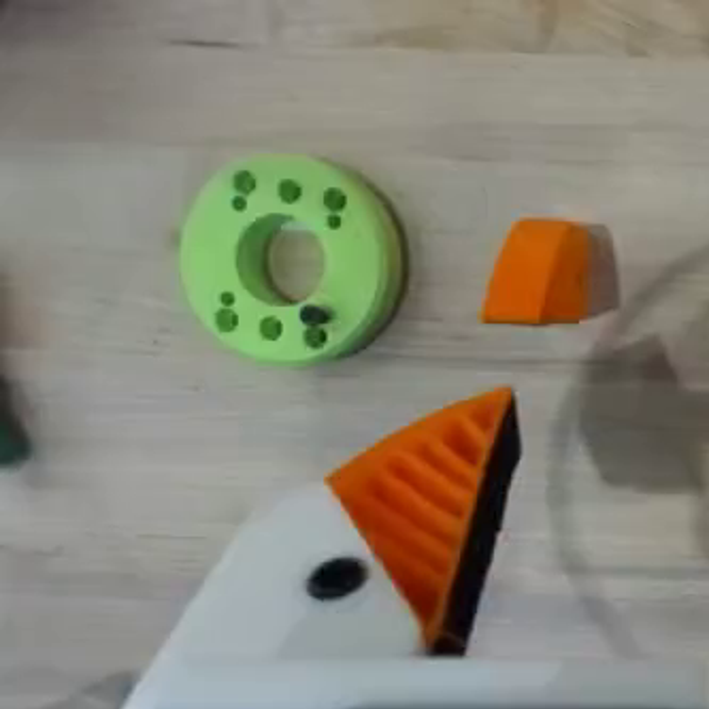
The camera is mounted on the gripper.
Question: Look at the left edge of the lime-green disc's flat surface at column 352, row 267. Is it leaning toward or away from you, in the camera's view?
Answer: away from me

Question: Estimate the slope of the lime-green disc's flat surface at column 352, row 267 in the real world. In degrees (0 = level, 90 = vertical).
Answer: 0 degrees

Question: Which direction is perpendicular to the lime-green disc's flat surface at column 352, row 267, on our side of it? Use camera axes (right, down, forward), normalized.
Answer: x=-0.43, y=0.07, z=-0.90

